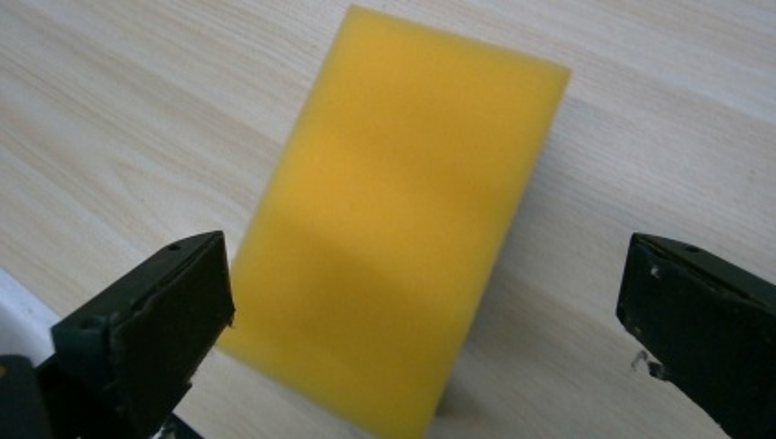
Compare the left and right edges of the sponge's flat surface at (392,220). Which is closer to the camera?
The right edge

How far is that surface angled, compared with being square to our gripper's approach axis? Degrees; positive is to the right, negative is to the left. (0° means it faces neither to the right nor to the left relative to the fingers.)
-14

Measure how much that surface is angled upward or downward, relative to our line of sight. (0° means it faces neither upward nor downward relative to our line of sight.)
Upward by 7°

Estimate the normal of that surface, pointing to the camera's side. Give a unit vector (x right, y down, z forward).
x=-0.21, y=-0.12, z=-0.97

